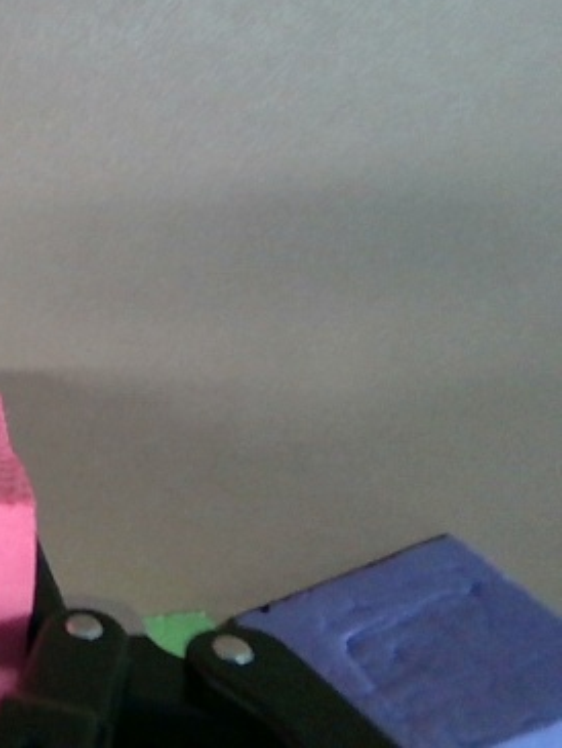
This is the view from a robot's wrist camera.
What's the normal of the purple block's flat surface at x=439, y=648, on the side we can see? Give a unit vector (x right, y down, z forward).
(-0.09, -0.84, -0.54)
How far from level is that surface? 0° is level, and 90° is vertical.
78 degrees
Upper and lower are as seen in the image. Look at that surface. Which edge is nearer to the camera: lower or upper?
lower
